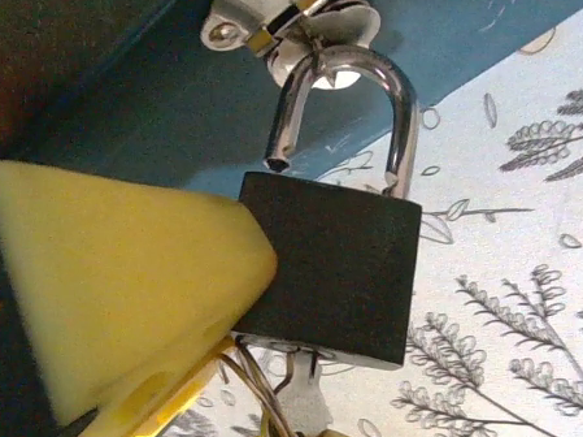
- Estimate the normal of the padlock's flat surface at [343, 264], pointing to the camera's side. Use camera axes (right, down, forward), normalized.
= (0.10, -0.34, -0.94)
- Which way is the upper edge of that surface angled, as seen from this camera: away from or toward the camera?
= away
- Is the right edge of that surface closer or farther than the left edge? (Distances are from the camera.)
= farther
